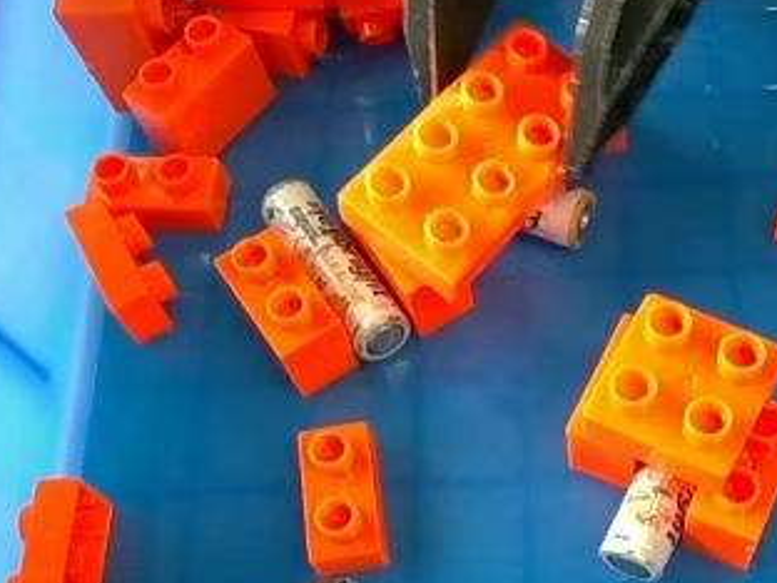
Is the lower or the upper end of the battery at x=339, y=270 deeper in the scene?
The upper end
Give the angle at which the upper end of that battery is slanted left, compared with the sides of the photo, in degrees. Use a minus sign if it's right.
36
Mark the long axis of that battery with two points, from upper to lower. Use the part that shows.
x=277, y=183 and x=397, y=350
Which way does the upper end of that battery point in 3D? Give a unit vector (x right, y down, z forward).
(-0.50, -0.69, 0.52)
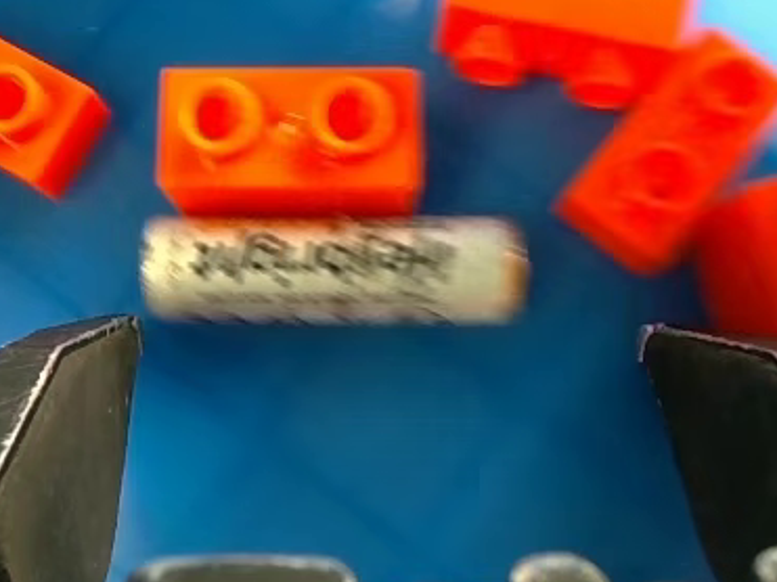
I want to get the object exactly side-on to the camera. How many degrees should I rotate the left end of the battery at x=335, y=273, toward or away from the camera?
Turn it 1° away from the camera
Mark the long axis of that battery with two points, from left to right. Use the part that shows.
x=141, y=271 and x=528, y=275
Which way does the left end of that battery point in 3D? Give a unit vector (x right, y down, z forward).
(-1.00, -0.01, -0.07)
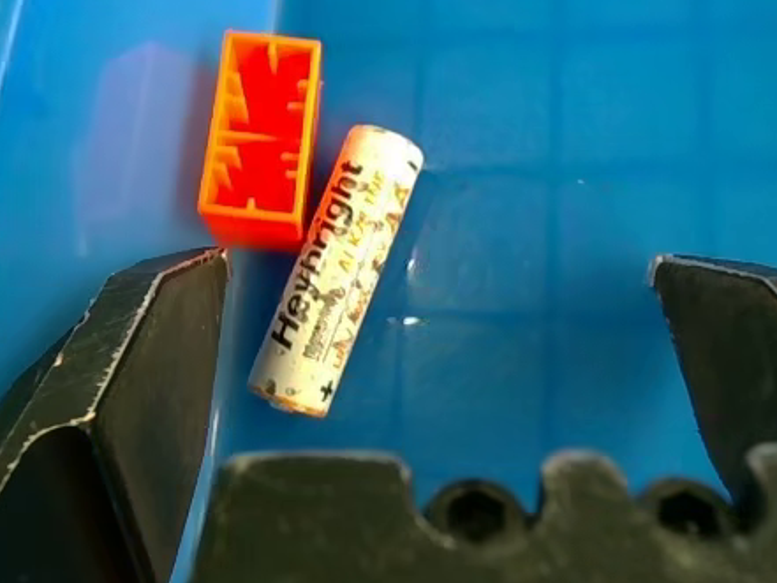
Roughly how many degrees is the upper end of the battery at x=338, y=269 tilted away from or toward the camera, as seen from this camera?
5° away from the camera
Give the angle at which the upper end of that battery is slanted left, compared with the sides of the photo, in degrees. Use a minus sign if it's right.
-20
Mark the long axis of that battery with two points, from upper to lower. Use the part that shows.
x=389, y=130 and x=288, y=410
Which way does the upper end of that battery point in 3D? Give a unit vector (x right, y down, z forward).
(0.33, -0.94, 0.09)
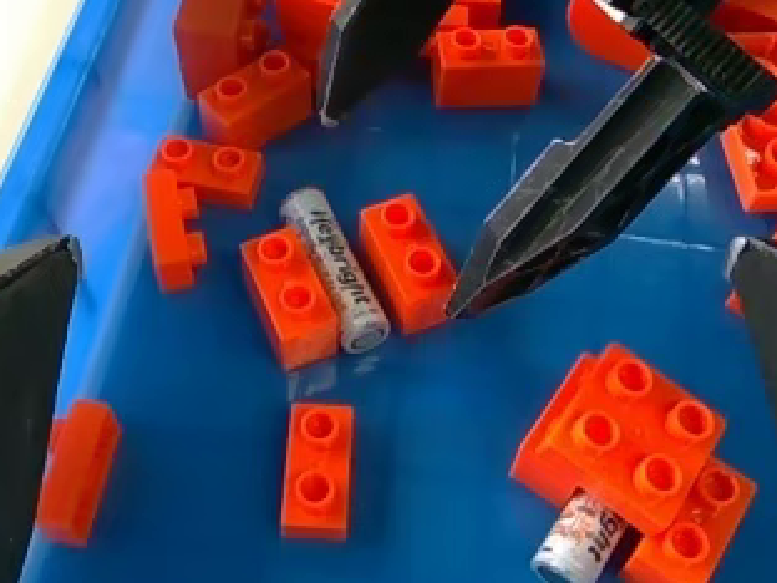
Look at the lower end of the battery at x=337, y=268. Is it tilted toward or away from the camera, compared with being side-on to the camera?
Toward the camera
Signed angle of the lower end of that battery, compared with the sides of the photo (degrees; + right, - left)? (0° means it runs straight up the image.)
27
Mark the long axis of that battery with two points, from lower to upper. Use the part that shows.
x=376, y=346 and x=298, y=189
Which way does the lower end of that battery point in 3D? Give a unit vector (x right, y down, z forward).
(0.42, 0.80, -0.43)
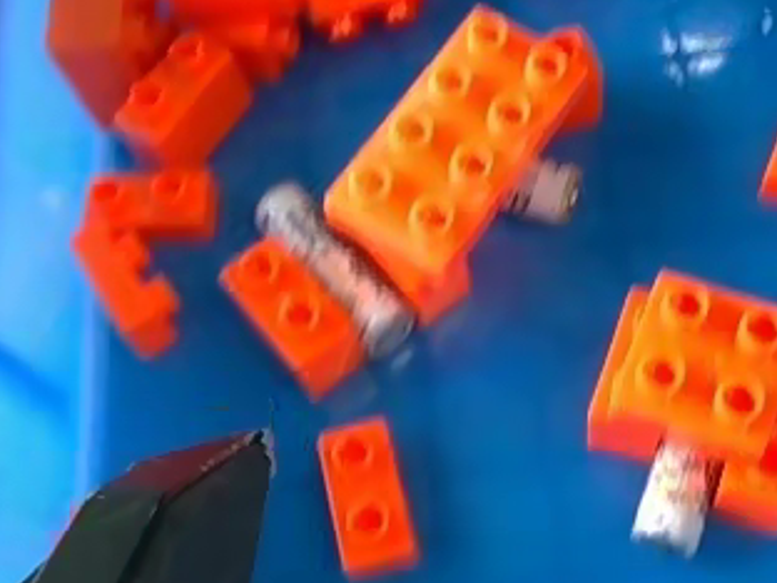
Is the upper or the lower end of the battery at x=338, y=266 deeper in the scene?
The upper end
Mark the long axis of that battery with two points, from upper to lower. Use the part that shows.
x=269, y=189 and x=405, y=341
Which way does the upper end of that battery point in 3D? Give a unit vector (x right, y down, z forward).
(-0.60, -0.65, 0.46)
